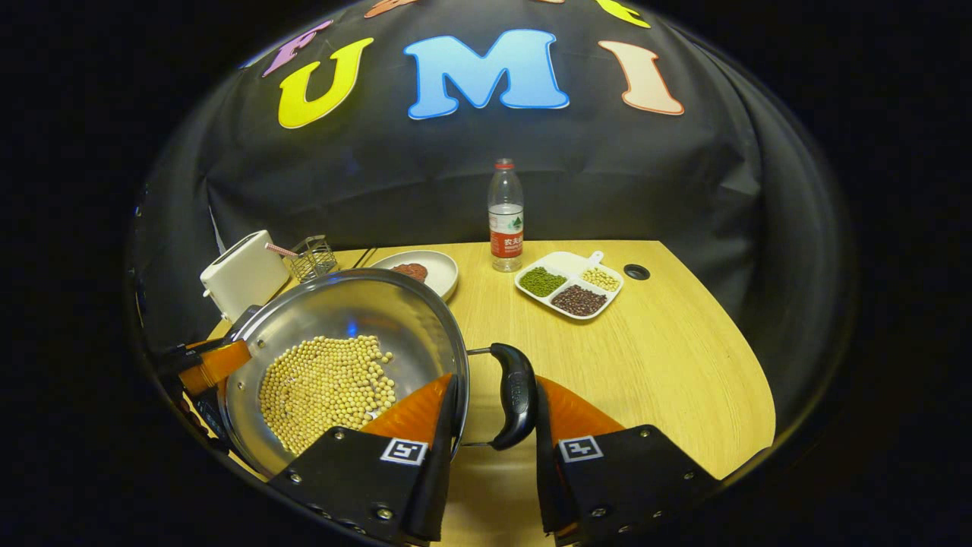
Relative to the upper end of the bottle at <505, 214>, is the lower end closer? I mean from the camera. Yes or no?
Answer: No
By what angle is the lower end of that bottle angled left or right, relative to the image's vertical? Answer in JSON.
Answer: {"direction": "right", "degrees": 2}
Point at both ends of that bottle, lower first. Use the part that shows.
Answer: <507, 271> and <502, 158>
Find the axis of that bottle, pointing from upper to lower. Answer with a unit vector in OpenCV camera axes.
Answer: (0.06, 0.91, 0.41)
